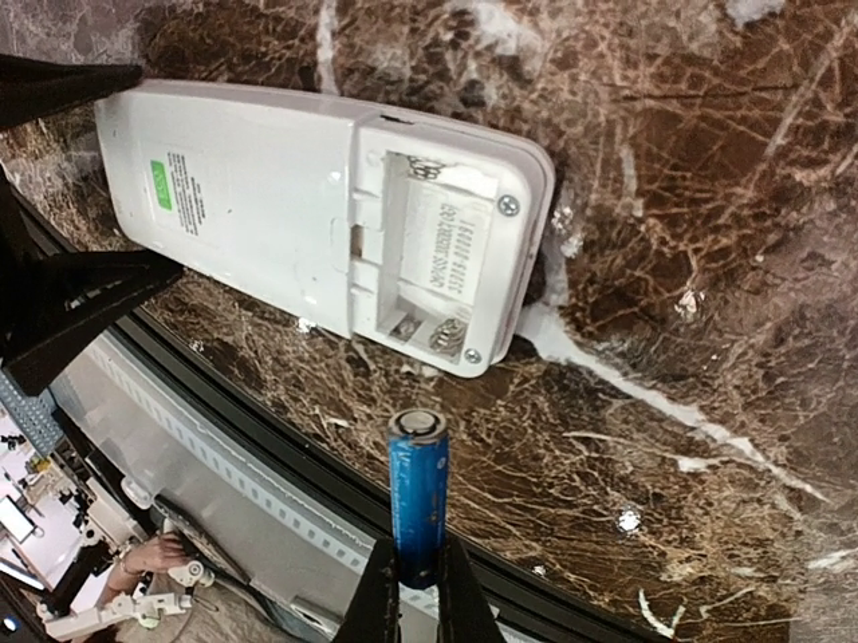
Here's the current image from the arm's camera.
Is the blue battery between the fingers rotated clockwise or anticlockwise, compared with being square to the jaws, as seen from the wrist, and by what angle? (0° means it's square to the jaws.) Clockwise by 1 degree
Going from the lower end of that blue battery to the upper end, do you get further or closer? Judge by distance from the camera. Closer
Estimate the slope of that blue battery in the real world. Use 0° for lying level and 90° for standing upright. 13 degrees
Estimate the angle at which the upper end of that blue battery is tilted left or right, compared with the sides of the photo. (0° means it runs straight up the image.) Right by 1 degree
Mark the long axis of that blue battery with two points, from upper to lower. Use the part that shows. (419, 409) and (415, 588)
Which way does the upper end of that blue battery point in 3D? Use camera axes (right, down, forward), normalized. (0.03, -0.92, -0.39)
